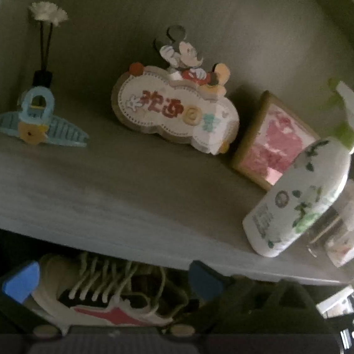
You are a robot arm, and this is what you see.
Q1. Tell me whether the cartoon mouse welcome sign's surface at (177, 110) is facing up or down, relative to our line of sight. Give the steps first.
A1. Normal (right, down, forward): [0.20, 0.41, -0.89]
Result: Down.

